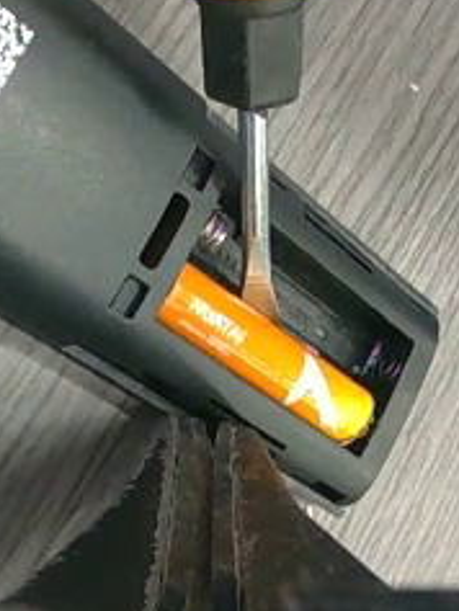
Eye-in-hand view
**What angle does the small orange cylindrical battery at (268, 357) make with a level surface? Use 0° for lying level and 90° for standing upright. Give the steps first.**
Ends: left (169, 288); right (368, 427)
Axis, right to left (right, down, forward): [-0.69, -0.49, -0.53]
Up: [0.60, 0.06, -0.80]
Result: 1 degree

